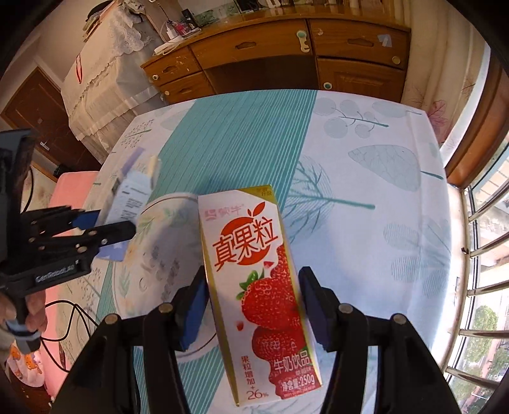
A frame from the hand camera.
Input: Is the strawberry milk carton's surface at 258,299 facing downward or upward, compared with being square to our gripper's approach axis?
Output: Up
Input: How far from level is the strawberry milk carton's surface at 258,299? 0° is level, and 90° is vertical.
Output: 17°
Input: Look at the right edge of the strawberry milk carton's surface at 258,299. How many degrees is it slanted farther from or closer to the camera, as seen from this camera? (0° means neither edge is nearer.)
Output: 0°
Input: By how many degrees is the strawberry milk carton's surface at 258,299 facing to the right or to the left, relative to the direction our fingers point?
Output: 1° left
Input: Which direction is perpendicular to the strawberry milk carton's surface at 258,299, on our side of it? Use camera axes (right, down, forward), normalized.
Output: [-0.01, -0.48, -0.88]
